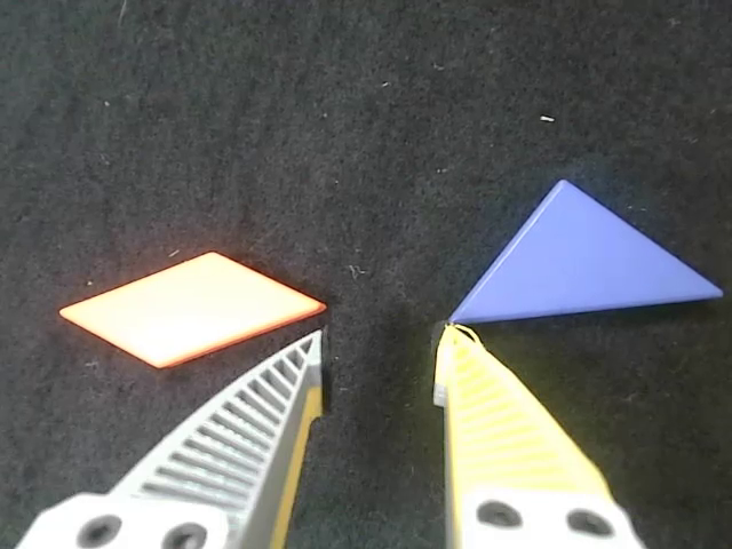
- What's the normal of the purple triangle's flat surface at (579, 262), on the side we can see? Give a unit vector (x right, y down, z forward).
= x=-0.12, y=-0.09, z=-0.99
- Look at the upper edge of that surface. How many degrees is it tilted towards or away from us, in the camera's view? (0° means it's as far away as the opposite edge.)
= 6° away
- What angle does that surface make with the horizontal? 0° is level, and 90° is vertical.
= 2°
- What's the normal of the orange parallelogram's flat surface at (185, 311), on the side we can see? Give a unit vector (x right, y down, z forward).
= x=-0.14, y=-0.19, z=-0.97
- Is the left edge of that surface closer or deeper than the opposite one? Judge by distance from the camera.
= deeper
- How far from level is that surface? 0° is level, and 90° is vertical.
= 6°
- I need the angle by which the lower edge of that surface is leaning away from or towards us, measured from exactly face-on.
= 8° towards
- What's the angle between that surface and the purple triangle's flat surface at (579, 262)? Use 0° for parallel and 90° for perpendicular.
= 6°
